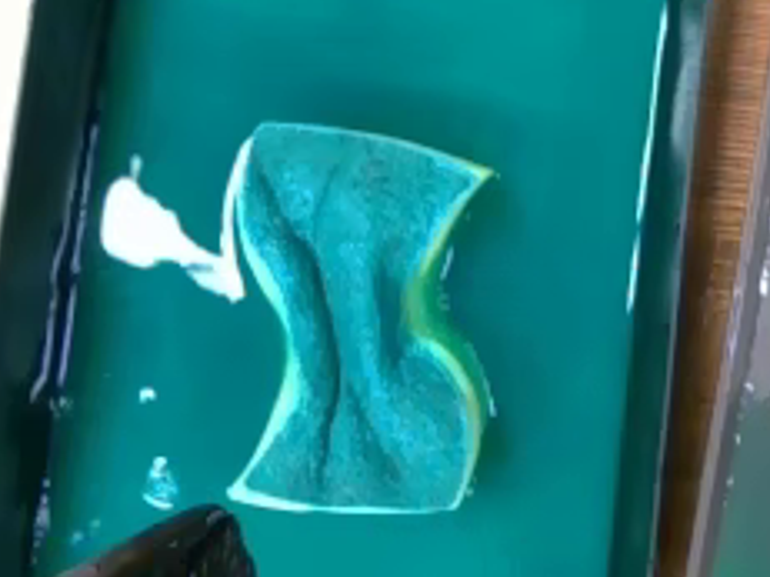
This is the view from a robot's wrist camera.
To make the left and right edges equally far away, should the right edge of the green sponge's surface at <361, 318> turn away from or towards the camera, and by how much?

turn it away from the camera by 7 deg

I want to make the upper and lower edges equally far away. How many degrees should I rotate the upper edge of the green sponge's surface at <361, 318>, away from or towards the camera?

turn it away from the camera by 5 deg

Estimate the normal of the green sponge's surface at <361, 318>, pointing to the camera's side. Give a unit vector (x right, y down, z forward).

[-0.10, 0.06, -0.99]

